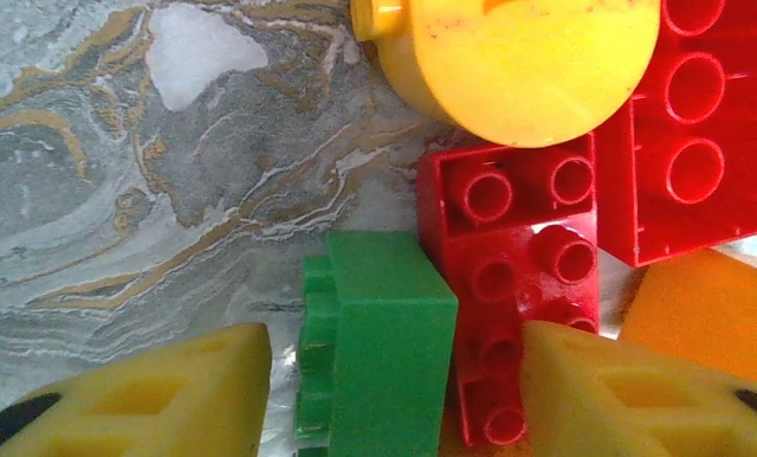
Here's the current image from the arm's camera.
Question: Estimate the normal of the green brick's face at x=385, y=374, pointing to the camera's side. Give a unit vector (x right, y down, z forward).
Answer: x=0.17, y=0.34, z=-0.93

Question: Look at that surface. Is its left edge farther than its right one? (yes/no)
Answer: no

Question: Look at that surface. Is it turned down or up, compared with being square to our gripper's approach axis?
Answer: up

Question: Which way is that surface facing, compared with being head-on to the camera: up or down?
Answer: down

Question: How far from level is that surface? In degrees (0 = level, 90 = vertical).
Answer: 0°

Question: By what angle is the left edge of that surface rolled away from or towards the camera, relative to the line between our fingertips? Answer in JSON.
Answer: {"direction": "towards", "degrees": 11}

